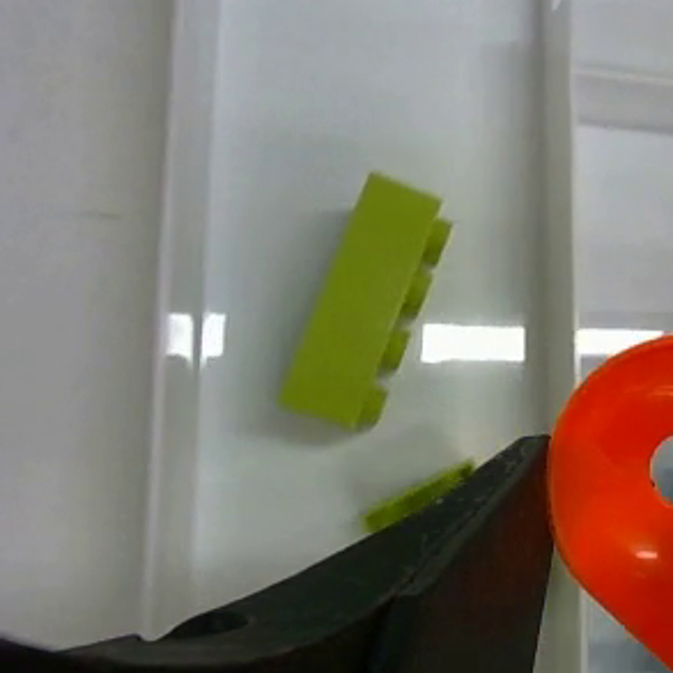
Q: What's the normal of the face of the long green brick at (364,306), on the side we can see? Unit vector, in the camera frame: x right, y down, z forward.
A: (-0.04, -0.14, -0.99)
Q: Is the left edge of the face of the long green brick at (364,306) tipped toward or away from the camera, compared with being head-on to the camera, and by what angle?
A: Away by 1°.
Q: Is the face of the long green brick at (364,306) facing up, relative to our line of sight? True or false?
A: True.
